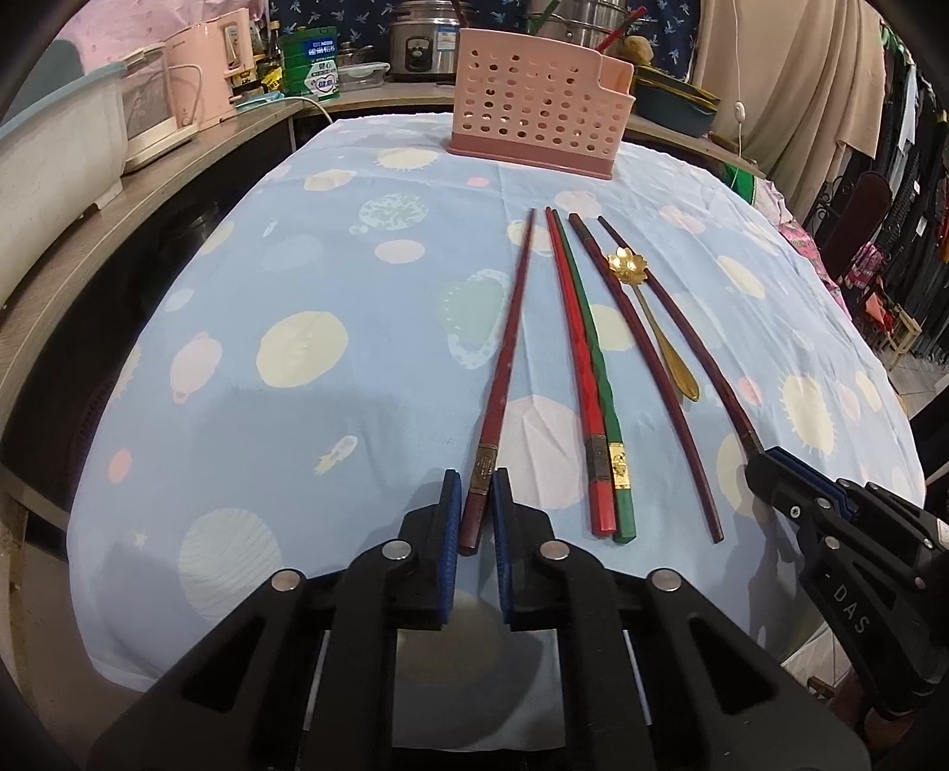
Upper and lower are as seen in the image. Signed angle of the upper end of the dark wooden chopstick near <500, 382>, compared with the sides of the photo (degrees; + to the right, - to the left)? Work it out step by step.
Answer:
Ends: upper <533, 209>; lower <464, 555>
Result: 11
